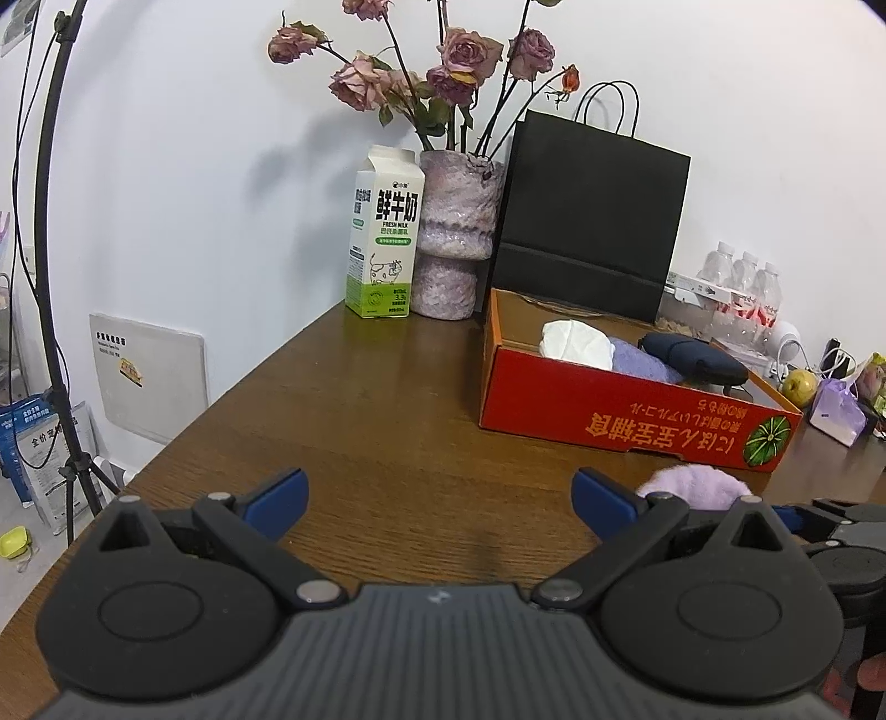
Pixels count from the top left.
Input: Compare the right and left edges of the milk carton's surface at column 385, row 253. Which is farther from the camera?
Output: right
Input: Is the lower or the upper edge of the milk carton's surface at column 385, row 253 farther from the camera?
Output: lower
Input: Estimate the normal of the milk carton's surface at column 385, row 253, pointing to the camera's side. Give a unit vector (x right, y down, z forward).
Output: [0.50, 0.39, -0.78]
